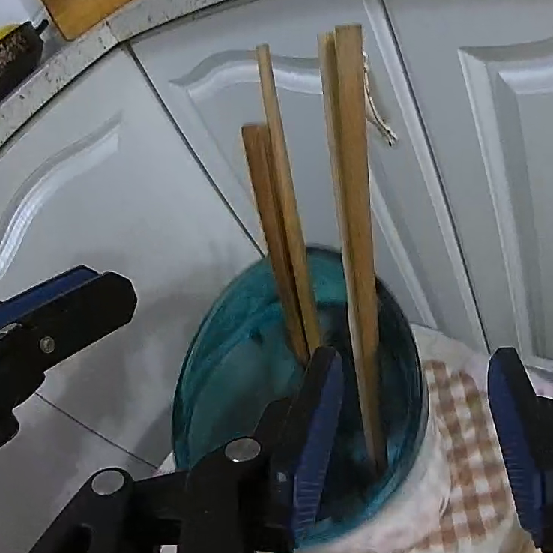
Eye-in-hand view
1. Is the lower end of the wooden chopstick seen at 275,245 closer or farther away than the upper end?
Farther away
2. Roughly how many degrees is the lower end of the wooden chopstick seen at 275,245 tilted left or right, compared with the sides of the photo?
Right by 12°
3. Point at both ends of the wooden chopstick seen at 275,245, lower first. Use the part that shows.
305,366 and 252,124
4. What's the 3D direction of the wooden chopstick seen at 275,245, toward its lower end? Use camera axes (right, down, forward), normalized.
[0.21, 0.87, 0.44]
